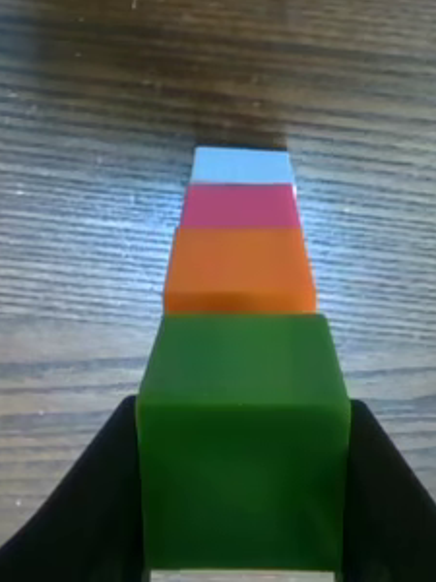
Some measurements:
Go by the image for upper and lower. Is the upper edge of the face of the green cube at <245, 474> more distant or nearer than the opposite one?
nearer
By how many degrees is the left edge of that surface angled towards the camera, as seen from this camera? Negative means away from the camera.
0
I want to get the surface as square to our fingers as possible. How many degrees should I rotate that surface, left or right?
0°
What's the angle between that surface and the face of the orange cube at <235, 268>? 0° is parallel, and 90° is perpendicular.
69°
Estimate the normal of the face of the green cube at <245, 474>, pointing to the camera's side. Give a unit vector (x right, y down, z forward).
x=-0.04, y=0.21, z=-0.98
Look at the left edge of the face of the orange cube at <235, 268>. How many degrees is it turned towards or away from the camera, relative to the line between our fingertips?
0°
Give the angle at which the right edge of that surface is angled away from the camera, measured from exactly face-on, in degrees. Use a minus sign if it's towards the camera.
1
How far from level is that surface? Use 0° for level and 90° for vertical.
87°
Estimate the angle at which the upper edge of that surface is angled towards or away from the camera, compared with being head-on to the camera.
59° away from the camera
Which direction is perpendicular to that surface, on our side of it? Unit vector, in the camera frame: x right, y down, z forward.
x=-0.01, y=-0.84, z=-0.55
